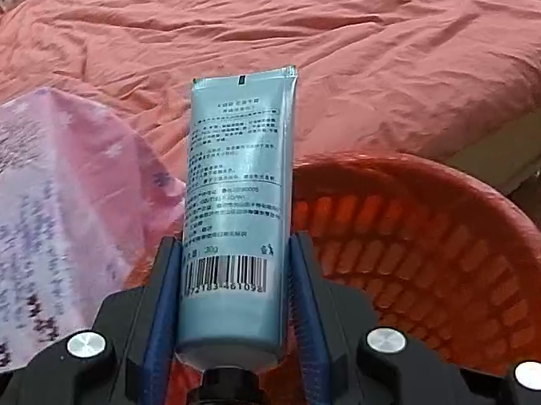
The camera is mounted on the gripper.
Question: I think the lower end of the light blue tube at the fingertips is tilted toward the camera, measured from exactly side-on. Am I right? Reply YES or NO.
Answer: YES

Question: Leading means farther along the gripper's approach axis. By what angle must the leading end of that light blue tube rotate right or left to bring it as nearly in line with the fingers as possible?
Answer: Turn it left by 3 degrees

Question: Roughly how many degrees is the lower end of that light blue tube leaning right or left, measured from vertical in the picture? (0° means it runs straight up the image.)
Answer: Left by 3 degrees

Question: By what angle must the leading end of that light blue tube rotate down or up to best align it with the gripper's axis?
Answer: Turn it down by 34 degrees

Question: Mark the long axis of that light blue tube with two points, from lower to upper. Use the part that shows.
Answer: (228, 374) and (243, 63)

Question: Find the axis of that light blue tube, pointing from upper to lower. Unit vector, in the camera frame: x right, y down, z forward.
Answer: x=0.00, y=0.84, z=-0.54

